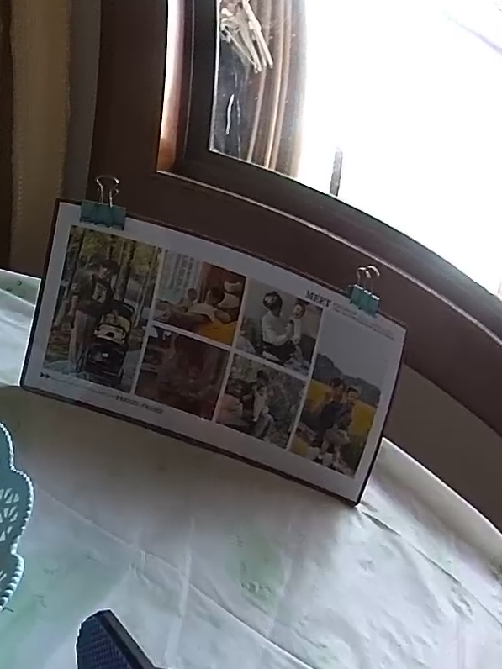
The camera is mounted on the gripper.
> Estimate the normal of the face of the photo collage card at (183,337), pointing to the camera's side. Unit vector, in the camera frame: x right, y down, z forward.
x=0.27, y=0.02, z=-0.96
